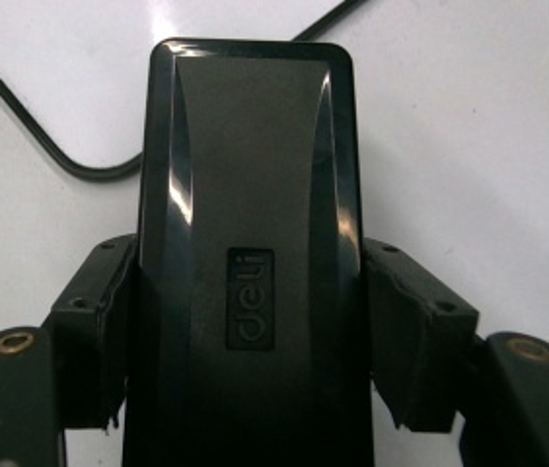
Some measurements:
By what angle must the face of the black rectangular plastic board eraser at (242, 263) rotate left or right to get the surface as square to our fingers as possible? 0°.
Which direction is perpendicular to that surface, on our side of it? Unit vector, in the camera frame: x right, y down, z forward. x=0.17, y=-0.16, z=-0.97
